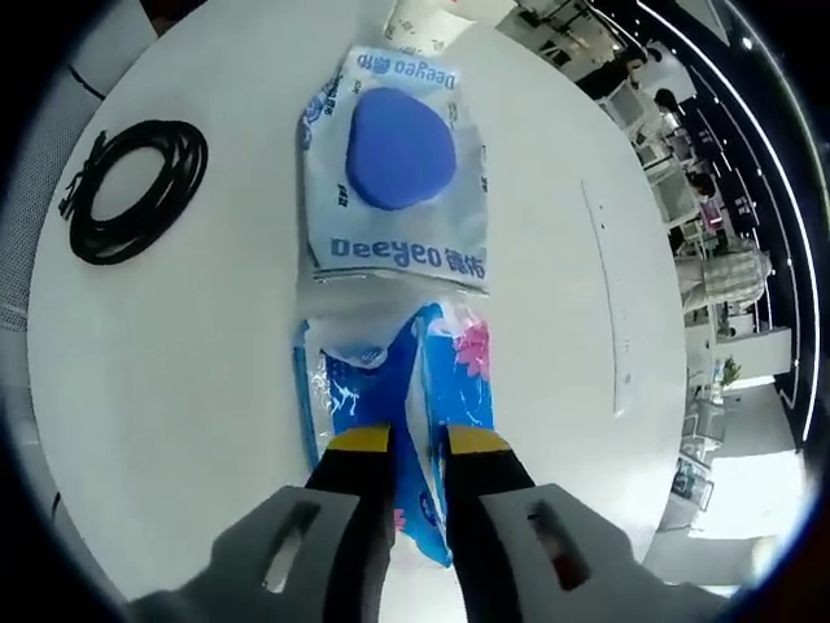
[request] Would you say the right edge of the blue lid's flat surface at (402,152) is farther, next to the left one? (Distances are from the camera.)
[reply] yes
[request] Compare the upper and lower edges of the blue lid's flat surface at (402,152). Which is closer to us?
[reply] the lower edge
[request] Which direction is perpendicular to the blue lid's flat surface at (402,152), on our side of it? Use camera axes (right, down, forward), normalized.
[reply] [0.37, -0.13, -0.92]
